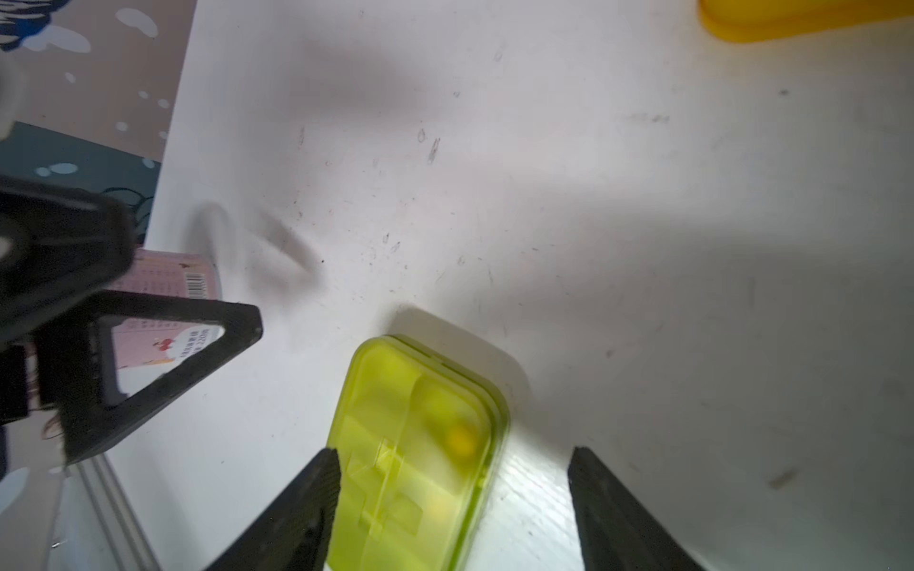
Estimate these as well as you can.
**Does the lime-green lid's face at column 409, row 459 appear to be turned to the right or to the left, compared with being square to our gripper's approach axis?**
Left.

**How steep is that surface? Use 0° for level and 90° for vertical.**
4 degrees.

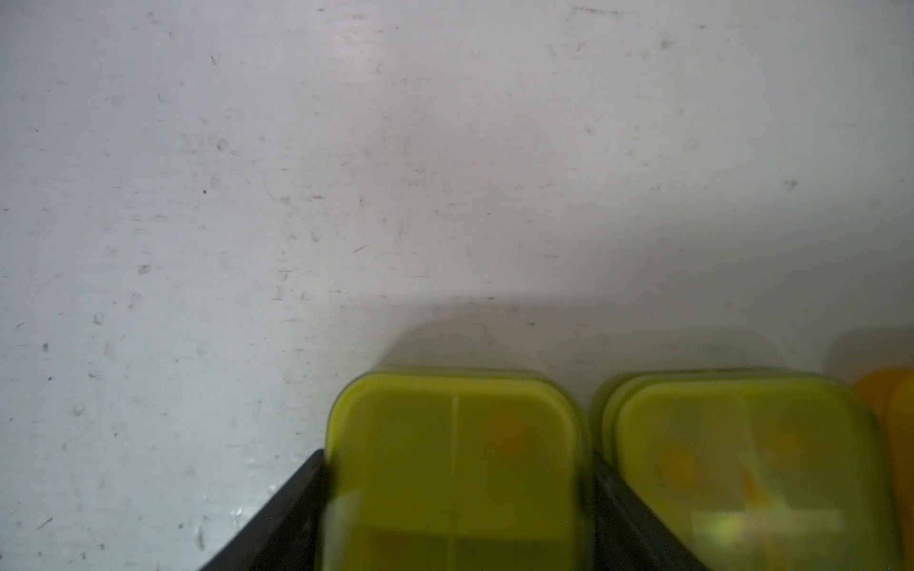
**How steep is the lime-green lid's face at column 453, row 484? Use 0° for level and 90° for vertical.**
5 degrees.

